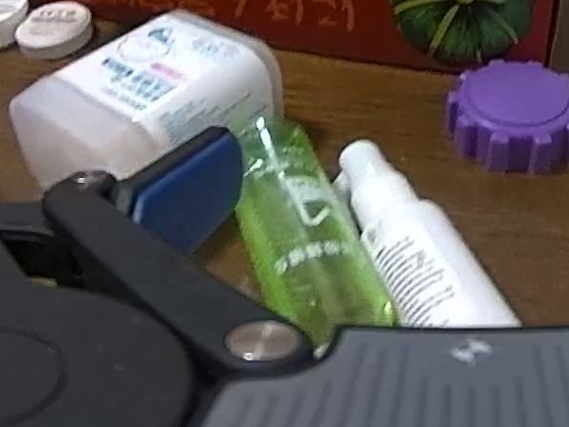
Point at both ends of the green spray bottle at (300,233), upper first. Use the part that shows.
(255,118) and (350,345)
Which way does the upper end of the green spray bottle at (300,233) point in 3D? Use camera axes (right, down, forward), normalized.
[-0.27, -0.71, 0.65]
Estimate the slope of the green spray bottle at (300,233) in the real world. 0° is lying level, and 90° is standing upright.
4 degrees
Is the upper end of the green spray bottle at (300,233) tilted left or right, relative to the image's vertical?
left
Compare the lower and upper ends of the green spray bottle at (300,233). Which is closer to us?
lower
